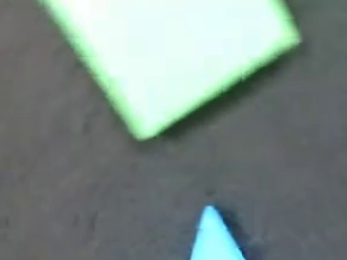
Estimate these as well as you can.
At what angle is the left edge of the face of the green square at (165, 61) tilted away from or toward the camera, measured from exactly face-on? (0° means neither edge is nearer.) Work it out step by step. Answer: Normal (right, down, forward): (-0.06, 0.24, -0.97)
Result: Away from the camera by 4 degrees
